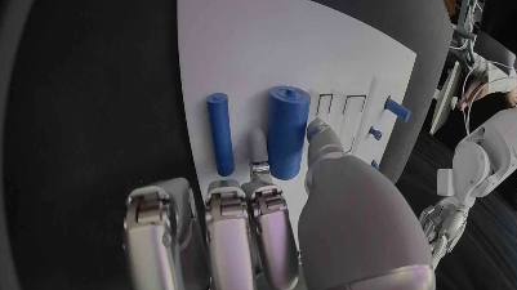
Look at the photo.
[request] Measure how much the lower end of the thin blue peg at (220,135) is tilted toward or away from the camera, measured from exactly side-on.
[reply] 29 deg away from the camera
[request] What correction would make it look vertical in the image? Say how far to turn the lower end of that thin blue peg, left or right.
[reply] Turn it 7 deg left
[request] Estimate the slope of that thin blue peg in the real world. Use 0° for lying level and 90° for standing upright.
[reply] 1 deg
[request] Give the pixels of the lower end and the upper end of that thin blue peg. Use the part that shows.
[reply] (226,177) and (216,93)
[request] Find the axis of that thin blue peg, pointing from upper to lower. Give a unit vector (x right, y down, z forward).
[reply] x=0.03, y=0.85, z=0.53
